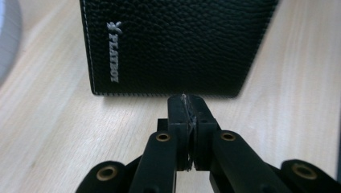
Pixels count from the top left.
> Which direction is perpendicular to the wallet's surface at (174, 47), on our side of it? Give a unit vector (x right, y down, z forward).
(0.10, 0.52, -0.85)
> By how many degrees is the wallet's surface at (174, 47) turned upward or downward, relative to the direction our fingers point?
14° down
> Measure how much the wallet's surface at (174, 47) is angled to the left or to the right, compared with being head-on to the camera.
7° right
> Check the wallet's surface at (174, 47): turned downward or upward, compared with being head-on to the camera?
Down
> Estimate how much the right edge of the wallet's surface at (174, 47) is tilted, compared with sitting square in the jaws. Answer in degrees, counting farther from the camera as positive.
6
